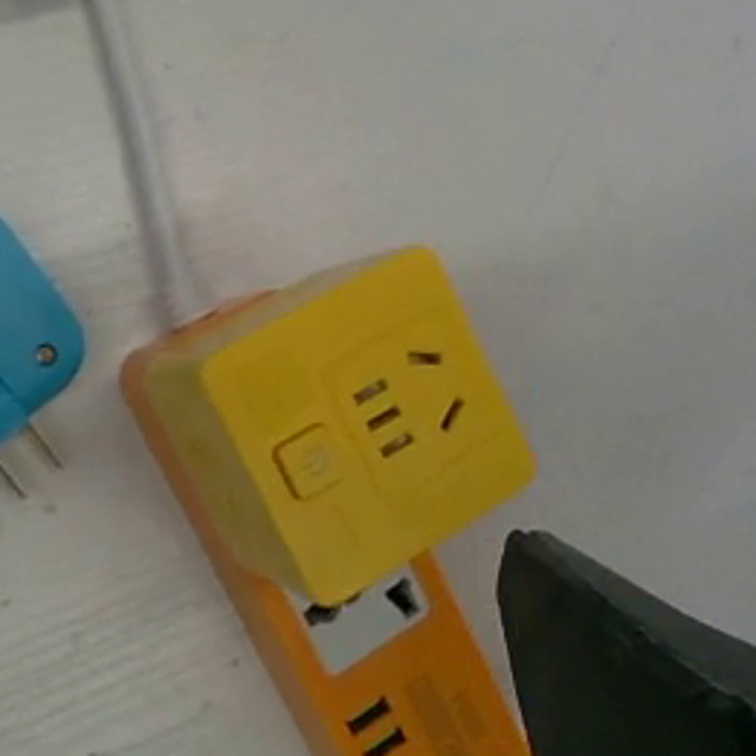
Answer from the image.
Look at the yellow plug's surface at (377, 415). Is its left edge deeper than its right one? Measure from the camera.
no
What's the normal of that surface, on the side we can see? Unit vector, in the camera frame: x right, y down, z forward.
[0.40, -0.02, -0.92]
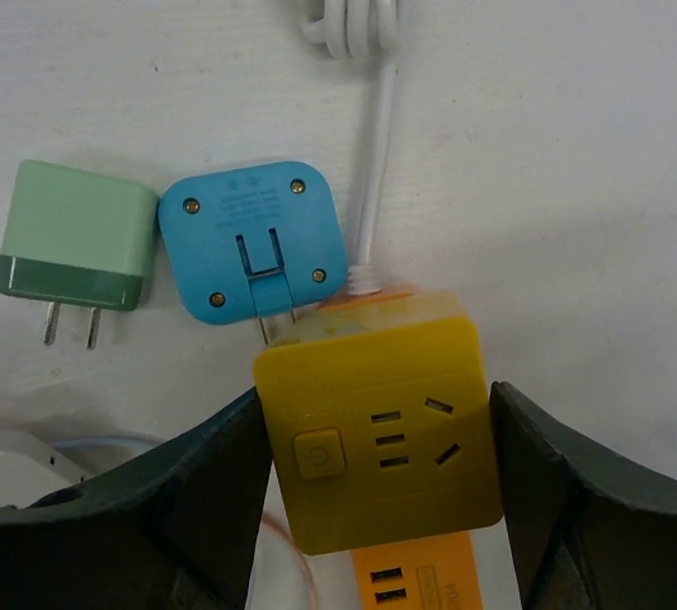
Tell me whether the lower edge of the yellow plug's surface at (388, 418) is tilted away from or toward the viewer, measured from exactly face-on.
away from the viewer
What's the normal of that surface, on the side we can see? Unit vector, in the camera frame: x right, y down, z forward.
[-0.10, 0.10, -0.99]
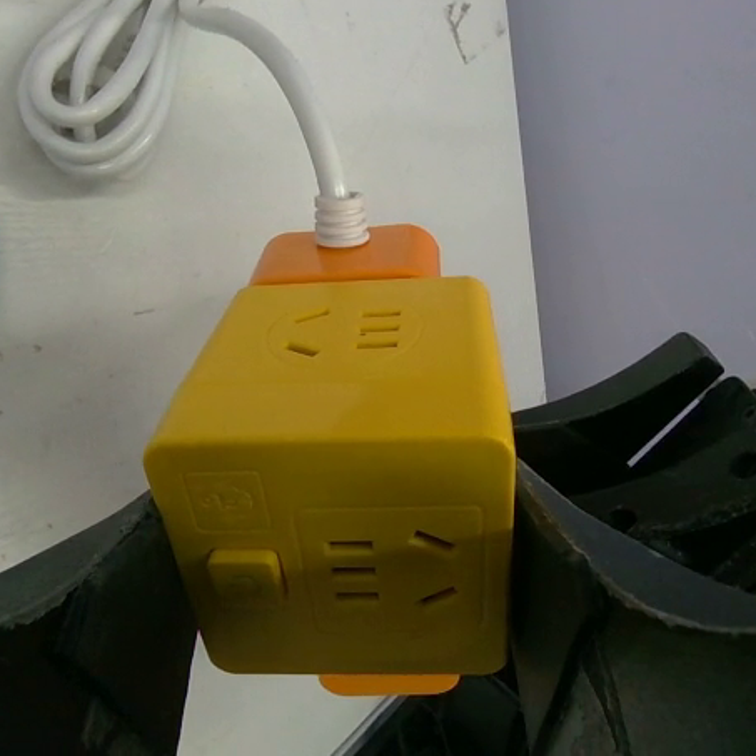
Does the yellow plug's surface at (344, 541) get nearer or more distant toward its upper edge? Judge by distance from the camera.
nearer
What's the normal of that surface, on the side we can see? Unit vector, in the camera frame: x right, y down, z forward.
[-0.04, 0.50, -0.86]
